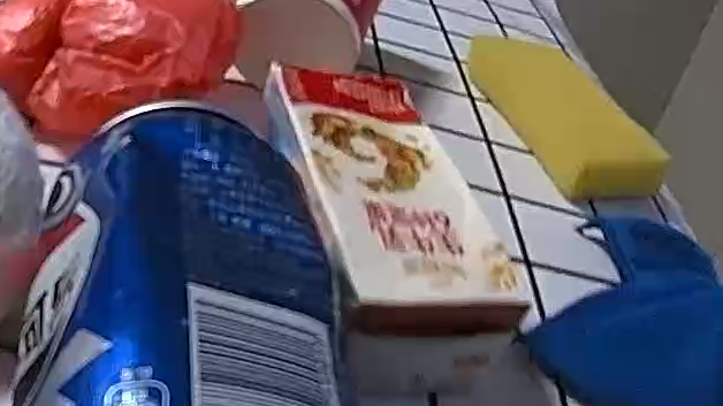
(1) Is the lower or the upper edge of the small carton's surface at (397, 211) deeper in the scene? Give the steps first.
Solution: Normal (right, down, forward): [0.32, -0.77, -0.55]
Result: Upper.
